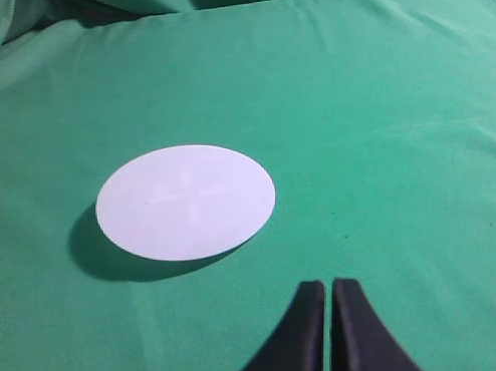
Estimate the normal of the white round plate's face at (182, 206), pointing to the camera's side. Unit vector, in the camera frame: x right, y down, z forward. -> [-0.06, -0.76, -0.65]
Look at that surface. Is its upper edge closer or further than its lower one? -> further
